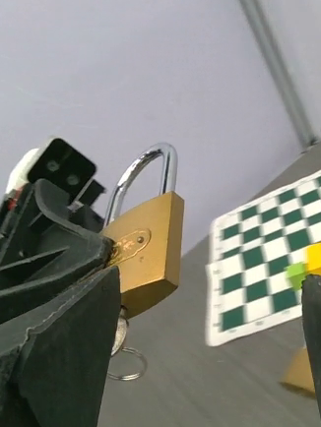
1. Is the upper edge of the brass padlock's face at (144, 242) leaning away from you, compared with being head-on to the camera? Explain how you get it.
Normal (right, down, forward): (-0.64, -0.55, -0.55)
Result: yes
